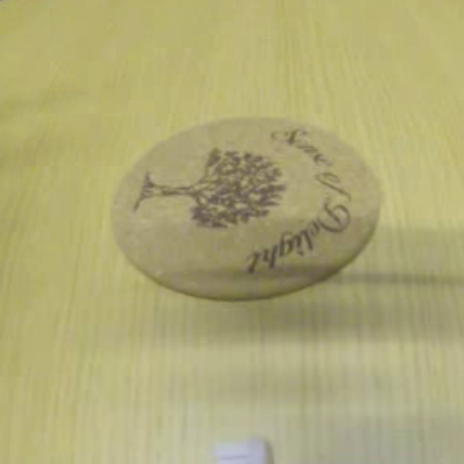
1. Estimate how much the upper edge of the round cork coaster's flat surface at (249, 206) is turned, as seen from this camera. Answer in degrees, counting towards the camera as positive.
-39
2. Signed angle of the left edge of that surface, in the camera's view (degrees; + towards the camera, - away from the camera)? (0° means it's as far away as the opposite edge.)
-6
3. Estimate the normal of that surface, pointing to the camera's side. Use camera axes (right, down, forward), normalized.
(-0.11, -0.59, -0.80)
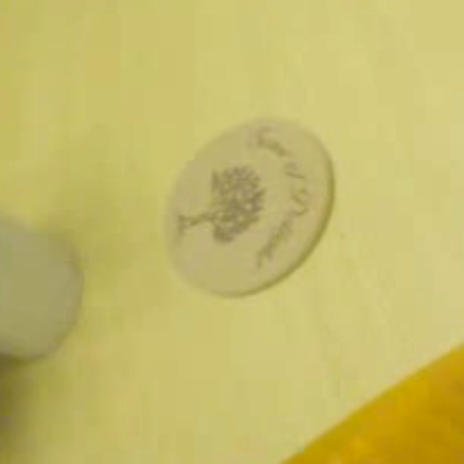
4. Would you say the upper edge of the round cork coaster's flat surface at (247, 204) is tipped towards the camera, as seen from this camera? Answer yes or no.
No
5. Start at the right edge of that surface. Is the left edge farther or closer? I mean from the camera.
Farther
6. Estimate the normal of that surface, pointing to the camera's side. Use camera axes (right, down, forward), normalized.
(-0.60, -0.37, -0.71)
